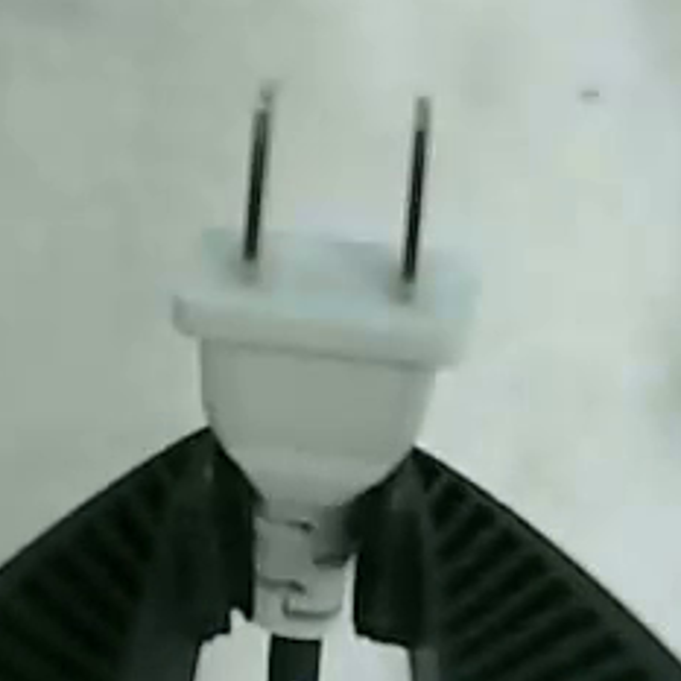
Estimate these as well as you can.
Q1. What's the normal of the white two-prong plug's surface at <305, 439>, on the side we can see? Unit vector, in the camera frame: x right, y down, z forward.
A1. [0.02, 0.44, -0.90]

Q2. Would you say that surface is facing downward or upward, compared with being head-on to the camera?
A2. Down

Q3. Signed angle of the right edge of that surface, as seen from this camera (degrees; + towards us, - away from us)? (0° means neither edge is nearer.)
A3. 0

